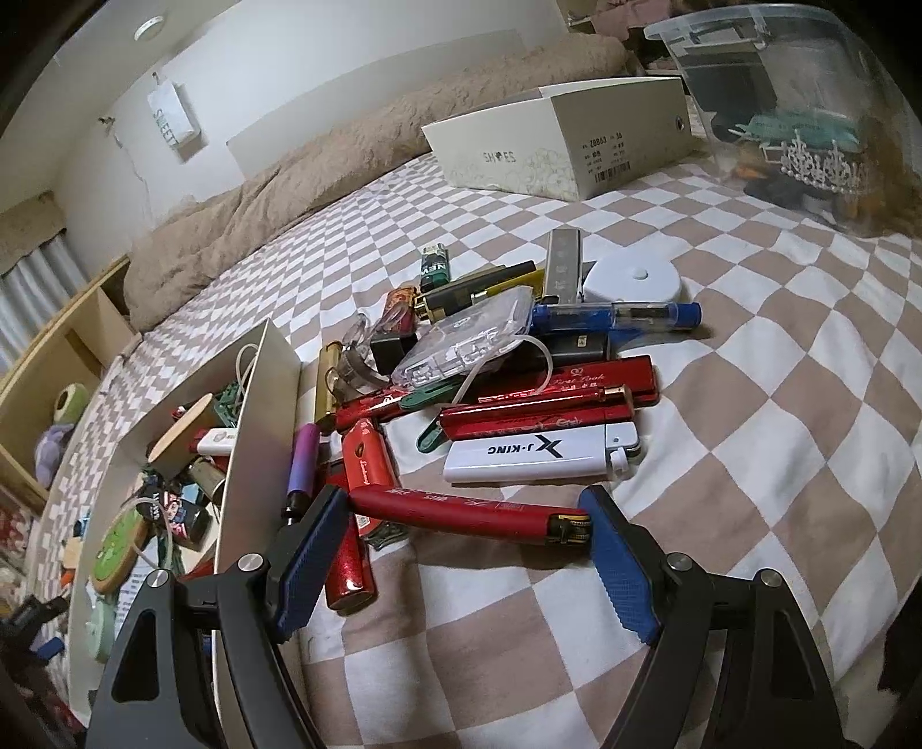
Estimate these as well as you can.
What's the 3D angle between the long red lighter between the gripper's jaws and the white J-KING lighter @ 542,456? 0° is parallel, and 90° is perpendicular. 19 degrees
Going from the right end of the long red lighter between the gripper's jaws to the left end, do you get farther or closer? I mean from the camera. farther
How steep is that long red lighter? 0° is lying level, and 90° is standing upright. 17 degrees
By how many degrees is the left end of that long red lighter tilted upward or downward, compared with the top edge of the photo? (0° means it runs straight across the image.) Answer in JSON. {"direction": "up", "degrees": 8}
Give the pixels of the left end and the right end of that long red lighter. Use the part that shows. 347,494 and 592,530
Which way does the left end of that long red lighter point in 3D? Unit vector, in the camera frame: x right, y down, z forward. x=-0.97, y=-0.06, z=0.24
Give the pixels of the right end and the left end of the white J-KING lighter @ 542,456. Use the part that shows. 641,442 and 442,467
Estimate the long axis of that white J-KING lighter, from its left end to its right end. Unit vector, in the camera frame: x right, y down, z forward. x=0.89, y=-0.19, z=-0.42
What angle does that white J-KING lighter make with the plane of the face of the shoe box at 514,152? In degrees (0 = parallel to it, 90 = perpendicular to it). 50 degrees
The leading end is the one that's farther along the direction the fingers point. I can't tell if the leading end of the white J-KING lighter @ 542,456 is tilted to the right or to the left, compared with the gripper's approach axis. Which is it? left
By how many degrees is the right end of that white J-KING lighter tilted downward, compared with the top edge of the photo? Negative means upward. -7
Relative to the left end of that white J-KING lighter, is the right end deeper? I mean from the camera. no
